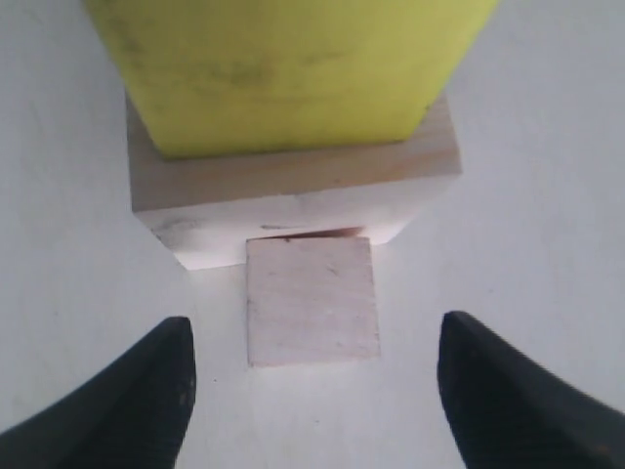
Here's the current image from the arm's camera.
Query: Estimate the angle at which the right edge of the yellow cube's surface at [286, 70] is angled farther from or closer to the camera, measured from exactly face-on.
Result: farther by 7°
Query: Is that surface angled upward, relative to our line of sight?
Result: no
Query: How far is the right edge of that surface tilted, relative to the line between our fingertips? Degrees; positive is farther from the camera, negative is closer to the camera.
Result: 6
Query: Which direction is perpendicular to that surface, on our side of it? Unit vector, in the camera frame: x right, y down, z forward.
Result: (0.09, 0.97, -0.23)
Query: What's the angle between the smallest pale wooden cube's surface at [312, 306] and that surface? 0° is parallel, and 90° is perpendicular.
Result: 89°
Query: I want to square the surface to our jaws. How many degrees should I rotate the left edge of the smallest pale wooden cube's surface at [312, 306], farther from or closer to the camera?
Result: turn it farther from the camera by 5°
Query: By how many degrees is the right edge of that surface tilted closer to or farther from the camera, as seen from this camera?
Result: farther by 7°
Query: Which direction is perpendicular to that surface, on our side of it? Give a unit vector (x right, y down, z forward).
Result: (0.12, -0.22, -0.97)
